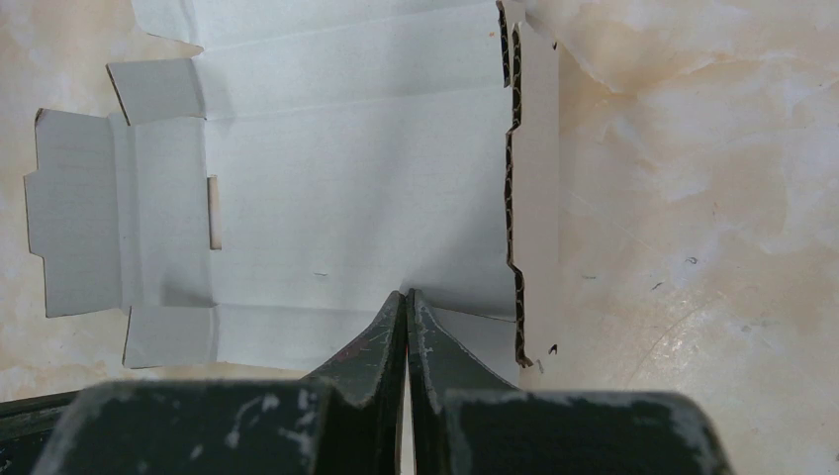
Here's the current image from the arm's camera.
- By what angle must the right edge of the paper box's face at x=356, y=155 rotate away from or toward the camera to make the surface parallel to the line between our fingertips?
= Turn it away from the camera by 19 deg
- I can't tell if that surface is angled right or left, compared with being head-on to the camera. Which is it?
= Left
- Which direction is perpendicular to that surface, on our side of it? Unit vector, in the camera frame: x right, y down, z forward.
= [-0.31, 0.07, -0.95]
